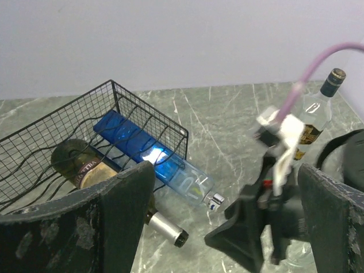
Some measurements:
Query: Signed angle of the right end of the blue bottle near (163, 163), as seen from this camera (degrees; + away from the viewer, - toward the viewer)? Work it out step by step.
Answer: Ends: right (220, 206); left (102, 117)
Axis, left to right (right, down, forward): x=0.75, y=0.54, z=-0.38
Result: -24
